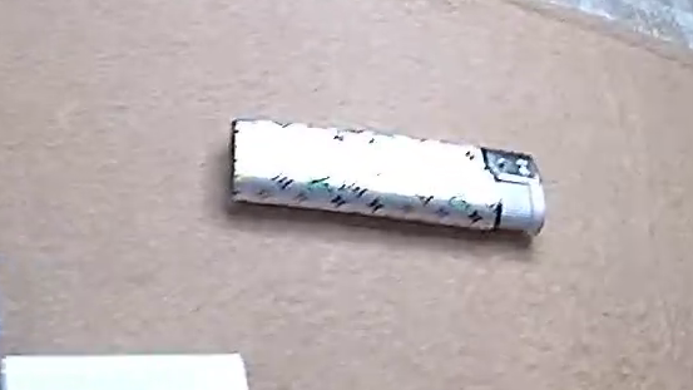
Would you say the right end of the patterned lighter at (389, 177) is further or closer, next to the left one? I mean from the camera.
further
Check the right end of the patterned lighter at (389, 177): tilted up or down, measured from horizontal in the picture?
down
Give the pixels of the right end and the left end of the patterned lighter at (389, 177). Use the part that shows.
(545, 202) and (231, 158)
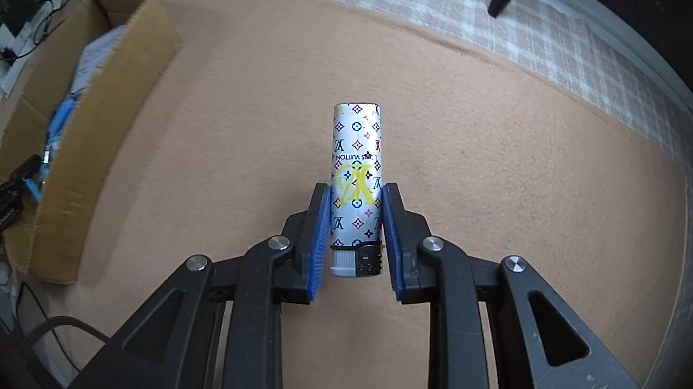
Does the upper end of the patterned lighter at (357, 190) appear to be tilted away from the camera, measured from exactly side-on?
yes
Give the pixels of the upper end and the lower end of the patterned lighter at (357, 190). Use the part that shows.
(358, 102) and (356, 278)
